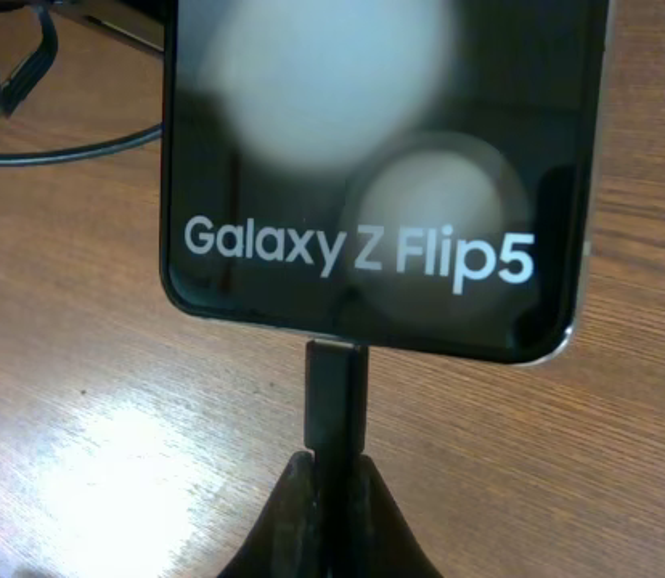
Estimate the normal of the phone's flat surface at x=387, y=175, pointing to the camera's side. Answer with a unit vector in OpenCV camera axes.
(-0.40, 0.05, -0.91)

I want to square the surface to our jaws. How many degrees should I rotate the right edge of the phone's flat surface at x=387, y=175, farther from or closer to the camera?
Turn it farther from the camera by 23 degrees.

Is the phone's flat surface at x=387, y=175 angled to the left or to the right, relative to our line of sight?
Left.

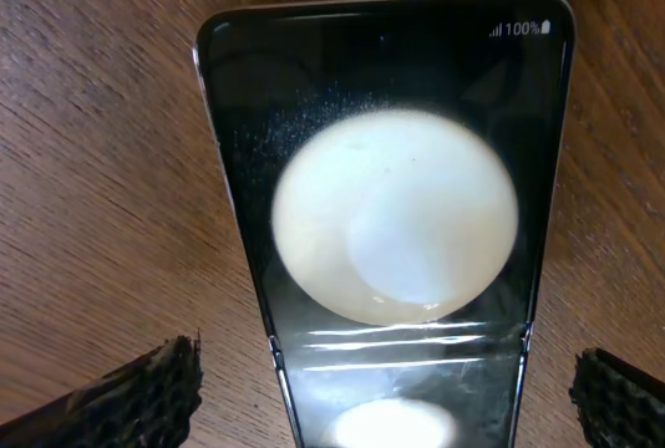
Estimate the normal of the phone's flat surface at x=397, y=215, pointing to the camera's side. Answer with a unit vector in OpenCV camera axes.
(-0.11, 0.46, -0.88)

